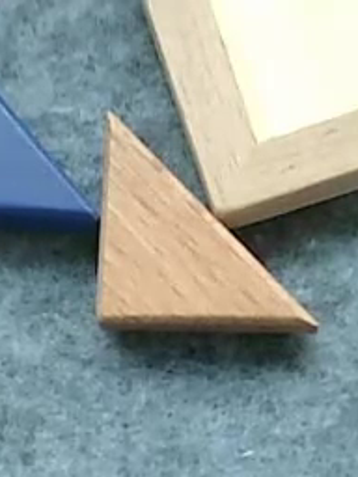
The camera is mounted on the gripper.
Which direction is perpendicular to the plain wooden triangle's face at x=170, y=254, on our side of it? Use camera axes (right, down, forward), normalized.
x=-0.11, y=-0.30, z=-0.95

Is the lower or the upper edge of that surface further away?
upper

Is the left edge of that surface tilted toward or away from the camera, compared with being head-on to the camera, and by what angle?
away by 7 deg

